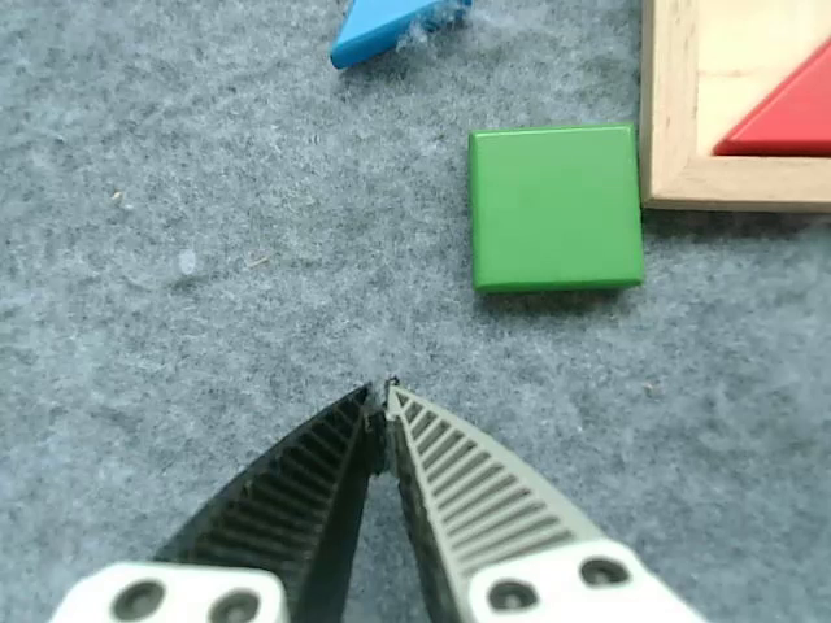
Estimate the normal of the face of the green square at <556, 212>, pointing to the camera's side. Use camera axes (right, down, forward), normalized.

(-0.06, -0.07, -1.00)

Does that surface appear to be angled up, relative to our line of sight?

Yep

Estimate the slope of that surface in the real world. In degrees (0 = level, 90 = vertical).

1 degree

